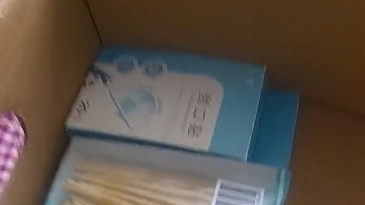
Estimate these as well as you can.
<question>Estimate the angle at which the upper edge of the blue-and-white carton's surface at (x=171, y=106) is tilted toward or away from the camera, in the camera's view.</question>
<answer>37 deg away</answer>
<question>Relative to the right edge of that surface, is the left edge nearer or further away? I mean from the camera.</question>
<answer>further away</answer>
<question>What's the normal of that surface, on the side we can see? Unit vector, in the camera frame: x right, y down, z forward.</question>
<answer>x=-0.12, y=-0.60, z=-0.79</answer>
